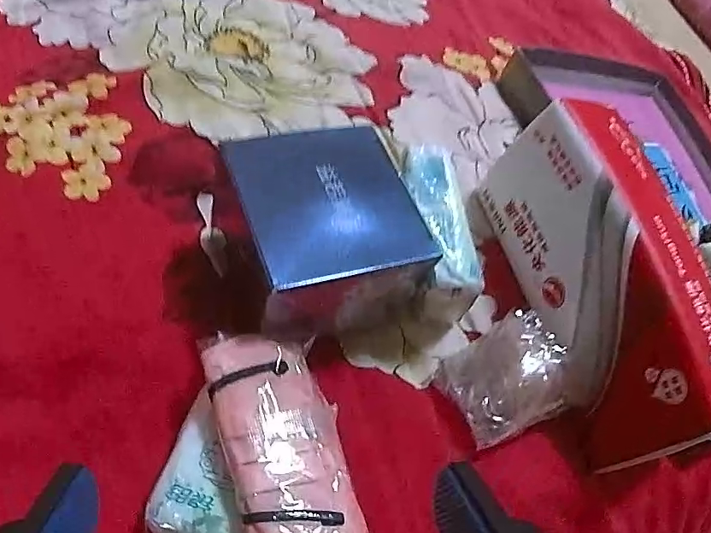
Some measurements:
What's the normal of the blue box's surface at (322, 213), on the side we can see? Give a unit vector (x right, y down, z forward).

[0.29, -0.49, -0.82]

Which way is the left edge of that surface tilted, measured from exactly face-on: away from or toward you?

toward me

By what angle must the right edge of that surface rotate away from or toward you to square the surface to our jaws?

turn it toward me by 8°

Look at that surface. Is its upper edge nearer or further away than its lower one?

further away

